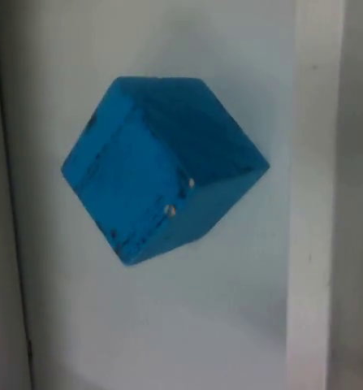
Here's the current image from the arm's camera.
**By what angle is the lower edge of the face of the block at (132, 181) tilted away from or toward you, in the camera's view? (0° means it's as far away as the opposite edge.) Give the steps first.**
Normal (right, down, forward): [-0.67, 0.14, -0.73]
Result: 11 degrees away

